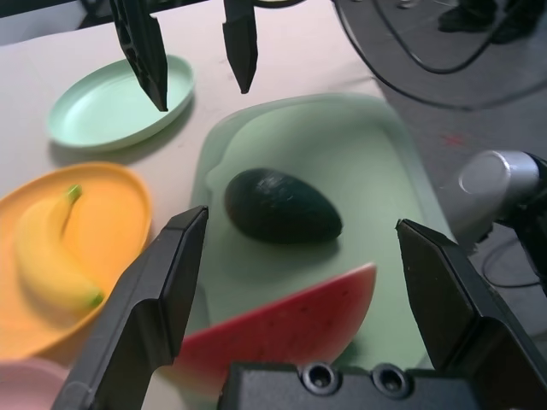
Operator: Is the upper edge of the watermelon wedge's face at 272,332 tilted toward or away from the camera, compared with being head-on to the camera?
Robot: Toward the camera.
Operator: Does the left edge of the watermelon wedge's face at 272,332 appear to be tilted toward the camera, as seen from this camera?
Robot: Yes.
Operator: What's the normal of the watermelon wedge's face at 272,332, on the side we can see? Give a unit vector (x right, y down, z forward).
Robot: (0.25, 0.32, -0.91)
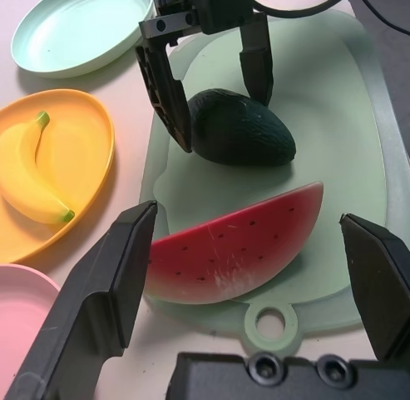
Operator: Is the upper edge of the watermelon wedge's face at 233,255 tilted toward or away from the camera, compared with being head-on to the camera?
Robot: Toward the camera.
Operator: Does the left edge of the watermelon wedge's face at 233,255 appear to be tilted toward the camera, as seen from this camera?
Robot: Yes.
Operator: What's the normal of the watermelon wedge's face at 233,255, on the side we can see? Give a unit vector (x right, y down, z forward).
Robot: (0.14, 0.50, -0.85)
